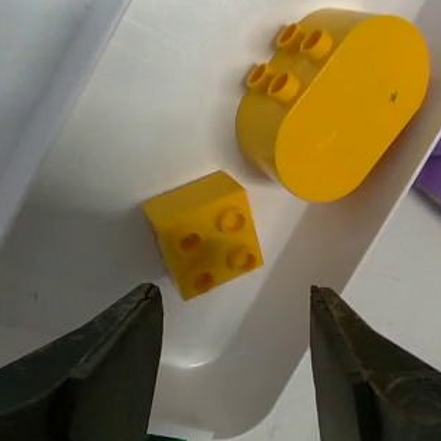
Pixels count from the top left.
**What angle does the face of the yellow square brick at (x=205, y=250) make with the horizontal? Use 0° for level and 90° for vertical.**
5°

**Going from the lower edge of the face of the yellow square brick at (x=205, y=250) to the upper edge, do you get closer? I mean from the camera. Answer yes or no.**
yes

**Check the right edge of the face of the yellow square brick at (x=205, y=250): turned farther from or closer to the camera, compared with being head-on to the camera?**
farther from the camera

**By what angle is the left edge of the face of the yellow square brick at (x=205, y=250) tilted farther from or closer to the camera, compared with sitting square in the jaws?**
closer to the camera by 26°

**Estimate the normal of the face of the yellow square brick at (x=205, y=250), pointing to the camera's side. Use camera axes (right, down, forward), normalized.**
x=0.38, y=0.31, z=-0.87

